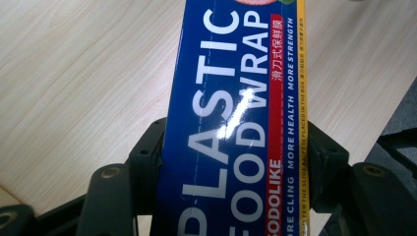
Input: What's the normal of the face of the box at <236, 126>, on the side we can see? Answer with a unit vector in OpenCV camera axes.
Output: (0.00, -0.26, -0.97)
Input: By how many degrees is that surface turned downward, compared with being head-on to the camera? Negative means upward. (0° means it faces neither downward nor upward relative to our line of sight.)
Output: -13
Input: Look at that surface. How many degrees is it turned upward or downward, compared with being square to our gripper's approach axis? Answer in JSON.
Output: {"direction": "up", "degrees": 32}
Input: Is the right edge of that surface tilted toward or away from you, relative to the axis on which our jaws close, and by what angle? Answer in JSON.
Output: {"direction": "none", "degrees": 0}
